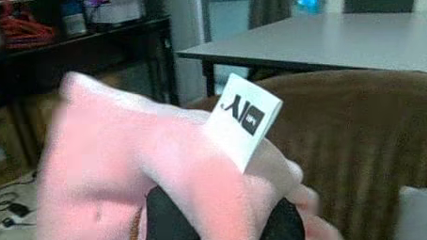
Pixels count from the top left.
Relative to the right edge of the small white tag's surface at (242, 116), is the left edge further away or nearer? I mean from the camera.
Further away
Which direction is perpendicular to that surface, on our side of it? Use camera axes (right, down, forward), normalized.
x=-0.73, y=-0.36, z=-0.58
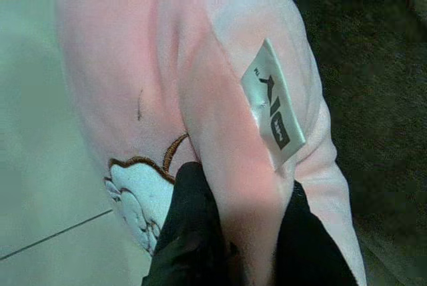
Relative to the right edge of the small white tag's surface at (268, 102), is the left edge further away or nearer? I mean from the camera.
Further away
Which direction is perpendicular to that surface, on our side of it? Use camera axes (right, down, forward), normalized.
x=-0.56, y=-0.06, z=-0.83
